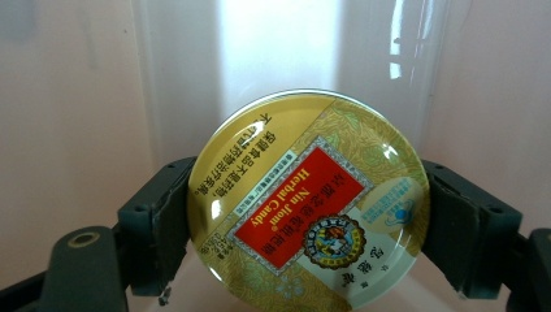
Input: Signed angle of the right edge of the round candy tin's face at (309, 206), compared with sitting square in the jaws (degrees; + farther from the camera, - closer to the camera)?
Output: -2
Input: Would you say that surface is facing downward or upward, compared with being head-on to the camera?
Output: down
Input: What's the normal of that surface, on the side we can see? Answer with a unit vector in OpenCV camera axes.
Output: (-0.03, 0.21, -0.98)
